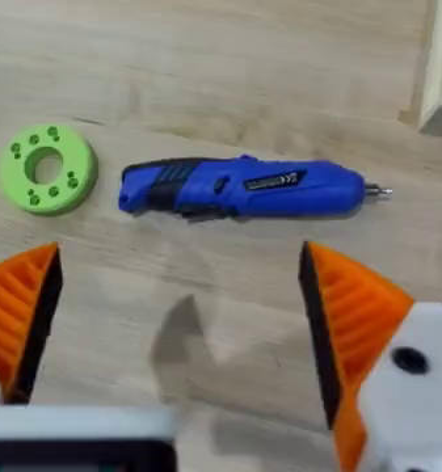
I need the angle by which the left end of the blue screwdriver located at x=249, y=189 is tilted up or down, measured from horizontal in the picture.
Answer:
Up by 2 degrees.
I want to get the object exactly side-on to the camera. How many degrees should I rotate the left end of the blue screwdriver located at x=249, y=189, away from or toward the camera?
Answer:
0 degrees.
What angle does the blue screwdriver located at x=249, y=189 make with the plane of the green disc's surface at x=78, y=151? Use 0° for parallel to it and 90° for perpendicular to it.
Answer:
2 degrees.
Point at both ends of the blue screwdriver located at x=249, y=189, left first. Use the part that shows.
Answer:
x=120, y=185 and x=391, y=193
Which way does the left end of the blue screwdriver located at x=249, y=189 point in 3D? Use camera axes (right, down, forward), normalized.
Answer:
x=-1.00, y=-0.04, z=0.06
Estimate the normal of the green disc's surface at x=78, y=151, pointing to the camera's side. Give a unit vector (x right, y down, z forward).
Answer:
x=-0.02, y=-0.22, z=-0.98
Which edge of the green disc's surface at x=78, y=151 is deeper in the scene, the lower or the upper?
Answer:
Upper.
